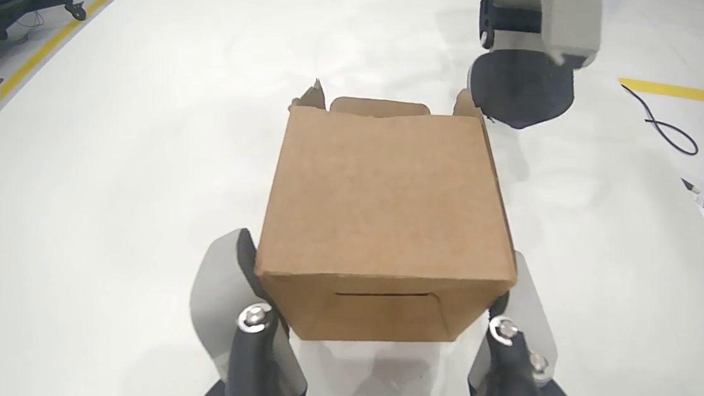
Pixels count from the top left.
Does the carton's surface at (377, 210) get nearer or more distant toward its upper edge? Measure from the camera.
More distant.
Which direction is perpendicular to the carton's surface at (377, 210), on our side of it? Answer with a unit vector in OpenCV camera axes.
x=-0.05, y=-0.62, z=-0.78
